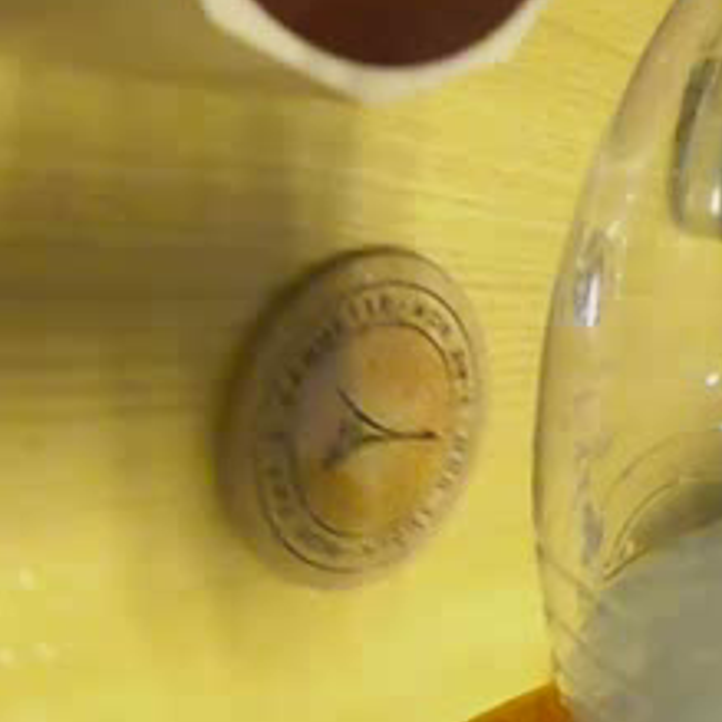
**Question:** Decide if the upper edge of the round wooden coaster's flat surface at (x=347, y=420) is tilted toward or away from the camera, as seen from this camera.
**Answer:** toward

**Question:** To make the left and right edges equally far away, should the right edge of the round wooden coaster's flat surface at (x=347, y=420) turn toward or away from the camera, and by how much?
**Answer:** turn it toward the camera by 42 degrees

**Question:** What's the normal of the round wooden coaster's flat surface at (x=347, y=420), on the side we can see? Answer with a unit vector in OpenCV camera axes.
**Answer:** [0.66, 0.17, -0.73]

